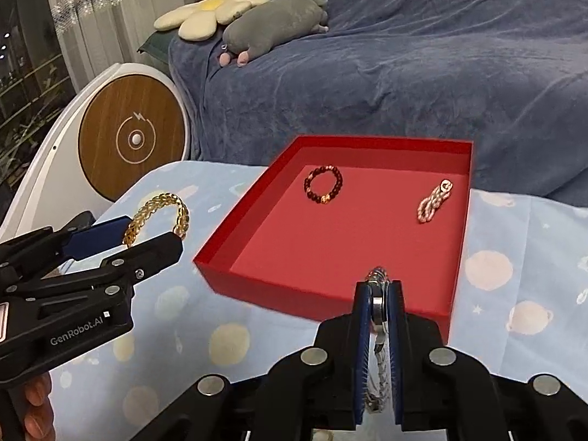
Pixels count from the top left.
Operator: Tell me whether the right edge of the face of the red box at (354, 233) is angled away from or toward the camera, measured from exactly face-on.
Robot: Toward the camera
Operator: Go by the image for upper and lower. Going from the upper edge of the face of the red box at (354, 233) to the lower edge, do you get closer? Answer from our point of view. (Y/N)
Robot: Y
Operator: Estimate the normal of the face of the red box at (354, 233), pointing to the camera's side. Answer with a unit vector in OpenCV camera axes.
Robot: (-0.28, -0.72, -0.63)
